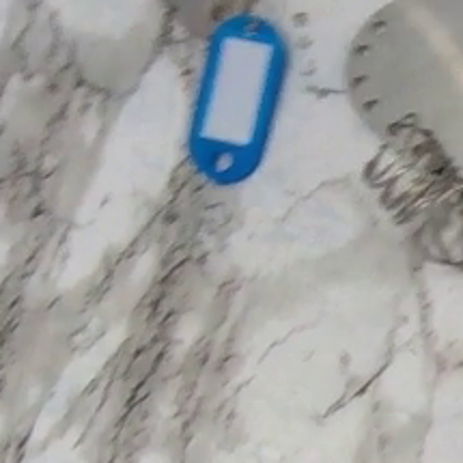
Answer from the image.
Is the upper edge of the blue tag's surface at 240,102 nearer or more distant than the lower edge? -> More distant
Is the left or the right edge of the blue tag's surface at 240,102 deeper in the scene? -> Left
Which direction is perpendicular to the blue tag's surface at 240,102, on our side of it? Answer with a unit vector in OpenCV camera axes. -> (-0.48, -0.31, -0.82)
